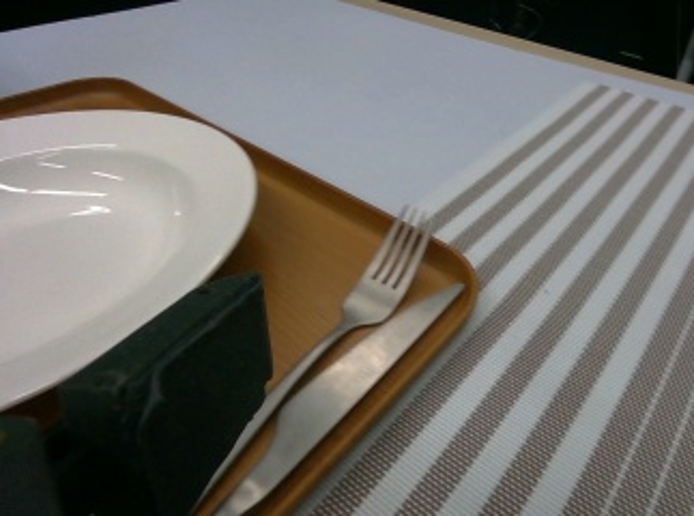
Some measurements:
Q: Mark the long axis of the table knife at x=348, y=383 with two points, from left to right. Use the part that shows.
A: x=218, y=513 and x=454, y=278
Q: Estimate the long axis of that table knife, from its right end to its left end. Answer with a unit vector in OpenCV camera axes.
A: [-0.69, 0.54, -0.48]
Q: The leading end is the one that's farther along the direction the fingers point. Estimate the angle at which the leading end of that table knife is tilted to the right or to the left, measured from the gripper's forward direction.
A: Right by 37°
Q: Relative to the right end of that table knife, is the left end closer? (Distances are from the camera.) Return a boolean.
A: True
